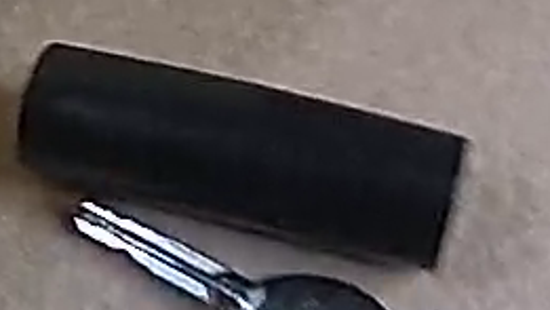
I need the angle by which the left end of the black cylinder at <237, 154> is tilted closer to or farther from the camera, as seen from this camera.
Farther by 6 degrees.
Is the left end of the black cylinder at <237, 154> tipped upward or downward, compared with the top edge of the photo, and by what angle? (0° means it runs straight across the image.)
Up by 15 degrees.
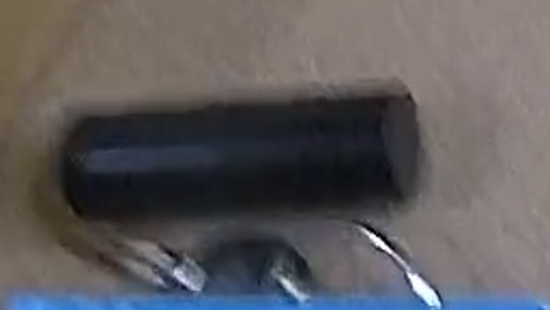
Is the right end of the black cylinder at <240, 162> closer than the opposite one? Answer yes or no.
Yes.
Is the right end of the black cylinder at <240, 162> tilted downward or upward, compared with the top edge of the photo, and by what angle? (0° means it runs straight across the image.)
Up by 4 degrees.
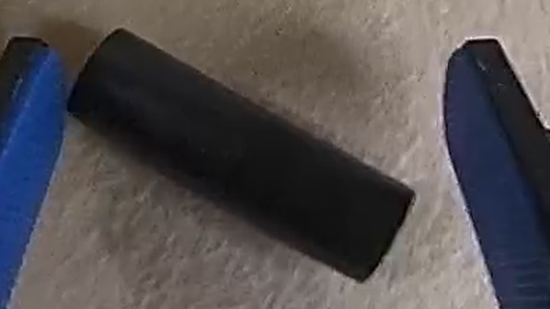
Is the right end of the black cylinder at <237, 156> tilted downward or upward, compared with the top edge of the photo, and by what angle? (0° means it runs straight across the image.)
Down by 30 degrees.
